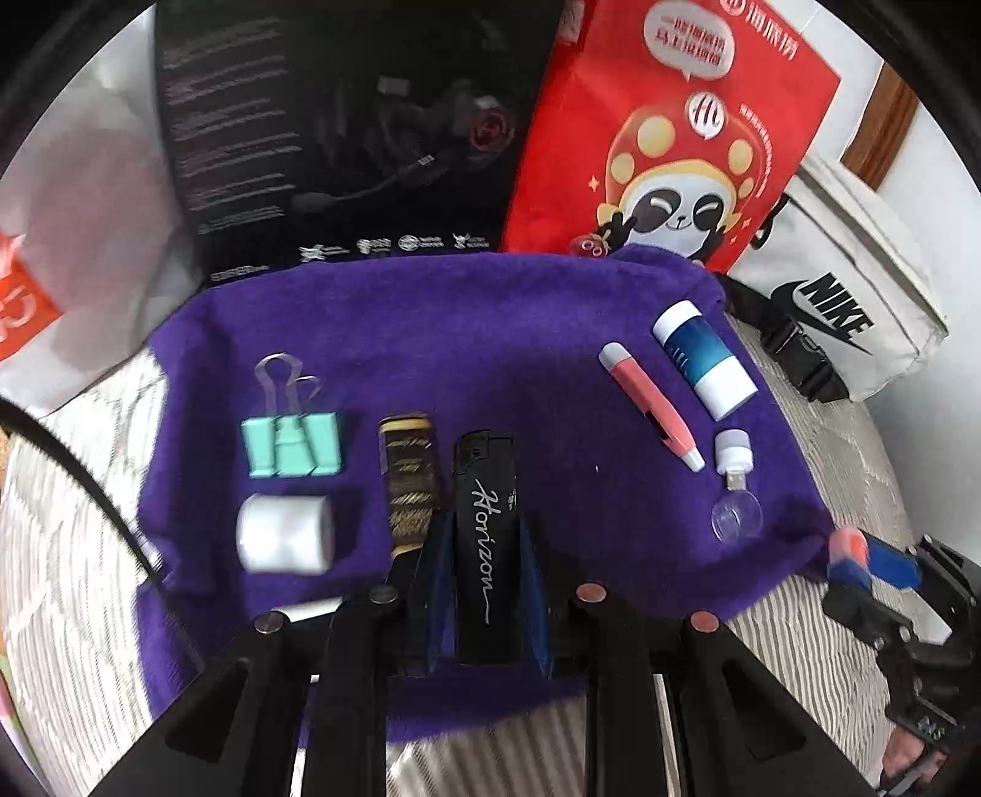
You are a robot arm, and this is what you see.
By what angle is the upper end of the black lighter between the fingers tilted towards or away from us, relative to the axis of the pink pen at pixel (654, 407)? 3° away
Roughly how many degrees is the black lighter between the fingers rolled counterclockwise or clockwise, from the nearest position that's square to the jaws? 2° CCW
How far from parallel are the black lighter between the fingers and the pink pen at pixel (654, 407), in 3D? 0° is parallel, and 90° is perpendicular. 30°
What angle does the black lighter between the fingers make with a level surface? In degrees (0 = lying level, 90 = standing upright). 4°
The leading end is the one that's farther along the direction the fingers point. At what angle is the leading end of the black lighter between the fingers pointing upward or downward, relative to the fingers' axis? 51° up
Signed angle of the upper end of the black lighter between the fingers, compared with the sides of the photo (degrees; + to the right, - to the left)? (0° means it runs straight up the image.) -2
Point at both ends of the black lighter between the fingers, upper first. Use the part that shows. (482, 431) and (489, 664)
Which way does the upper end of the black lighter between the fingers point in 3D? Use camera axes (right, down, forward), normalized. x=-0.03, y=-0.88, z=0.47
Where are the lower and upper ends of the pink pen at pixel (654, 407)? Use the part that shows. (699, 471) and (605, 345)
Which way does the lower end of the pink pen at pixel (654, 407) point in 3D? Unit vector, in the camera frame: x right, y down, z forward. x=0.52, y=0.77, z=-0.36
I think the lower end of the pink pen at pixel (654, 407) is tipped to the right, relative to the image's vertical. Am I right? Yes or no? Yes
